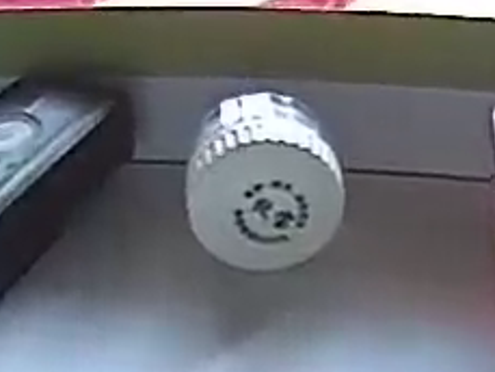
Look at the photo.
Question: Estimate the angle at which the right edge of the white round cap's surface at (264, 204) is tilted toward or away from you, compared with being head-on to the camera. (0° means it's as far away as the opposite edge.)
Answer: 5 degrees away

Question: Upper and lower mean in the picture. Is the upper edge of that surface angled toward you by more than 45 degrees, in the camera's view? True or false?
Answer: false

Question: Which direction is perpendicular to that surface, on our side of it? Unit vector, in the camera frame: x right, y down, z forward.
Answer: x=0.06, y=0.46, z=-0.88

